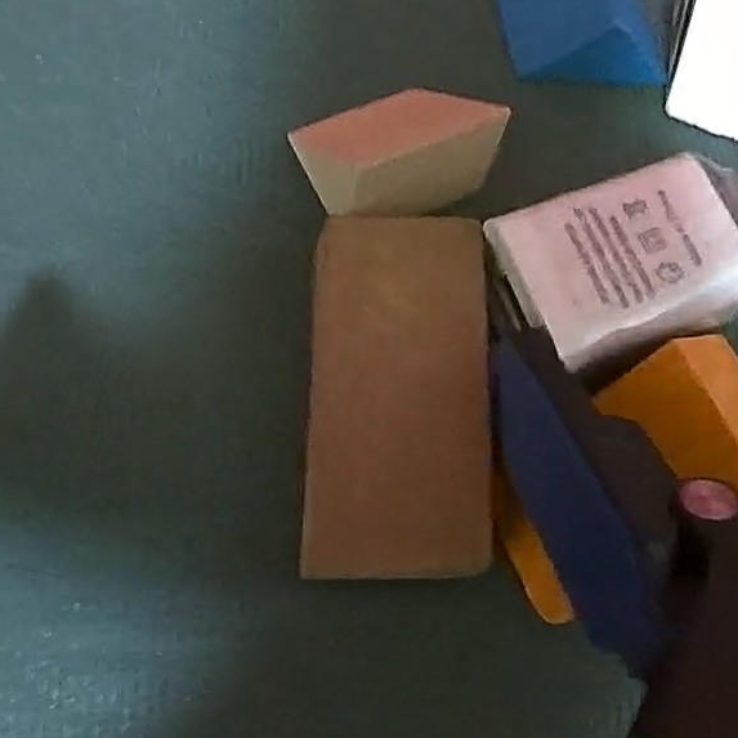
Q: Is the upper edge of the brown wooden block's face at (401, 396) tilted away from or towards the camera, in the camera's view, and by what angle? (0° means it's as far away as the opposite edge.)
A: Away from the camera by 15 degrees
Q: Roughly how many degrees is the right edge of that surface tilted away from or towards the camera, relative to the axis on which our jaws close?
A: Towards the camera by 9 degrees
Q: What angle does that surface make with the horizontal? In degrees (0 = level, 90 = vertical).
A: 5 degrees
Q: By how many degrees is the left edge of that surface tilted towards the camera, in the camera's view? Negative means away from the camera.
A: 3
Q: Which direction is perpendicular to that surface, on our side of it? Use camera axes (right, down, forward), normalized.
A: x=0.01, y=-0.30, z=-0.95
